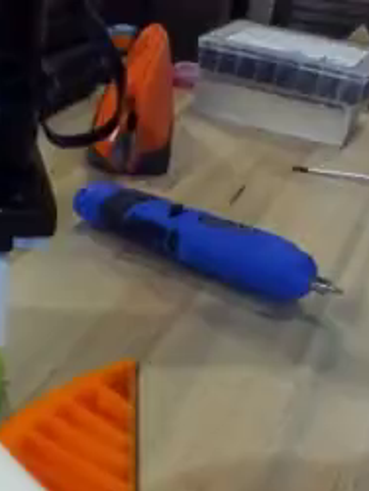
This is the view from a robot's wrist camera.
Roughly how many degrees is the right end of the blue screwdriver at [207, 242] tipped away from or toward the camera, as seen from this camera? 24 degrees toward the camera.
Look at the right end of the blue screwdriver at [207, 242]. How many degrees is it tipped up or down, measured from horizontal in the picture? 21 degrees down.
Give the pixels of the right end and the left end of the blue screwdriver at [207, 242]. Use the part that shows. [339, 293] and [77, 192]
